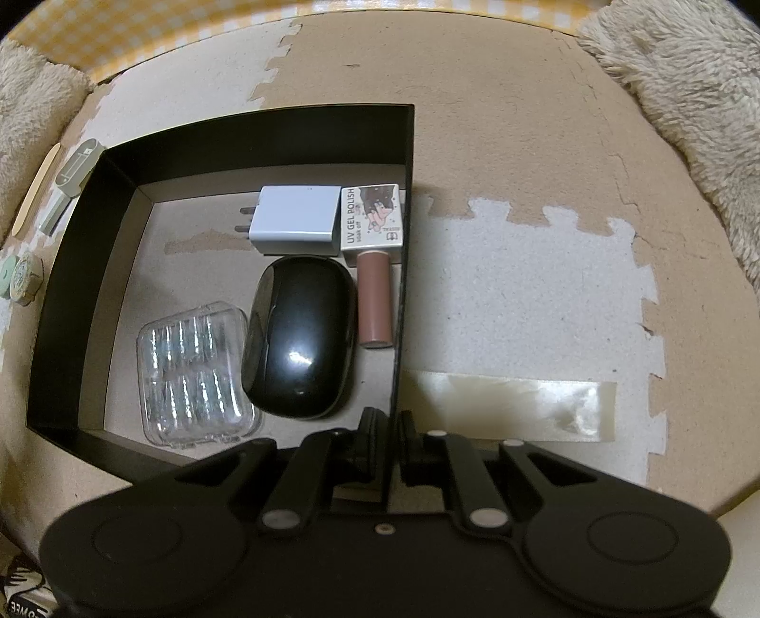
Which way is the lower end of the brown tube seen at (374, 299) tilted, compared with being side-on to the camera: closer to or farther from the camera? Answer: Closer to the camera
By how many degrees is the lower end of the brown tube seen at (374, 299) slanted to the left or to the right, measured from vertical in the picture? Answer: To the right by 2 deg
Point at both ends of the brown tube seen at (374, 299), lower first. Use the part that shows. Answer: (375, 347) and (373, 250)
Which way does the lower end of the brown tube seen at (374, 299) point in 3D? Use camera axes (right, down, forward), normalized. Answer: [0.03, 0.97, -0.26]
